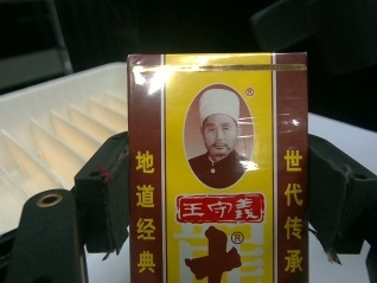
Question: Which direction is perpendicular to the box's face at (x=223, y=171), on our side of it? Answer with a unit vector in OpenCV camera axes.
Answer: x=-0.02, y=0.01, z=-1.00

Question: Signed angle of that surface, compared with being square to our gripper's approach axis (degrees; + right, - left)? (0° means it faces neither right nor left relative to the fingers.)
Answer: 0

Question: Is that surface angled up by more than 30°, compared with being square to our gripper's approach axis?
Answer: no

